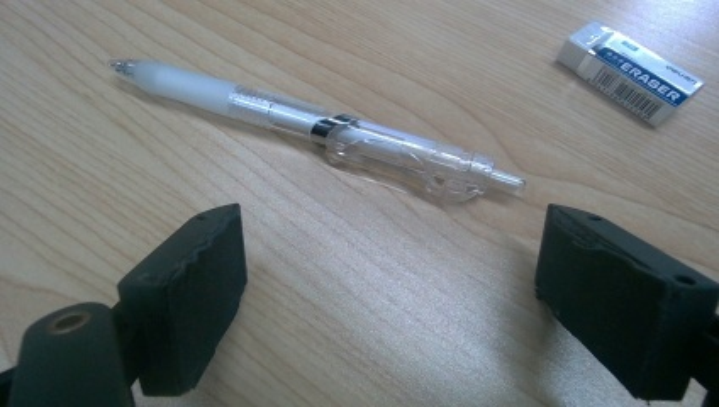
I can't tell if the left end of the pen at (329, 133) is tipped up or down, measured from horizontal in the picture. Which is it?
Up
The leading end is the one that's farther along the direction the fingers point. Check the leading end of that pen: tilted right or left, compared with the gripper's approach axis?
Left
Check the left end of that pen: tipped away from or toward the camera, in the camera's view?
Away
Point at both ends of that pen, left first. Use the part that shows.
(110, 58) and (518, 198)
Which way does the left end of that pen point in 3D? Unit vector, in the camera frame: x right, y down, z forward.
(-0.93, -0.34, 0.16)
